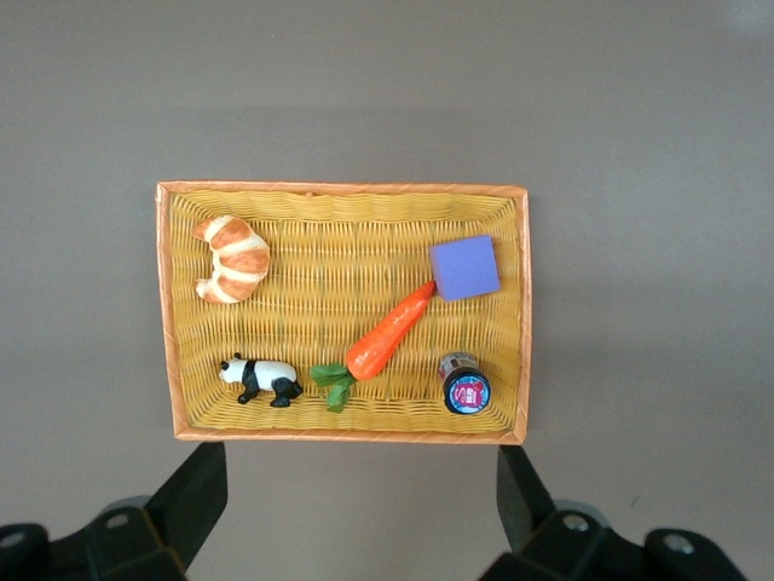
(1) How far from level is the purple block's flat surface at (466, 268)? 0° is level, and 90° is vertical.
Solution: 1 deg.
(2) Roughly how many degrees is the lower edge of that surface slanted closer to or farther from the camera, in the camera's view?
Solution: Farther from the camera by 2 deg.
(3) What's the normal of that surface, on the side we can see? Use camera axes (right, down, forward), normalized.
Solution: (-0.02, 0.09, -1.00)
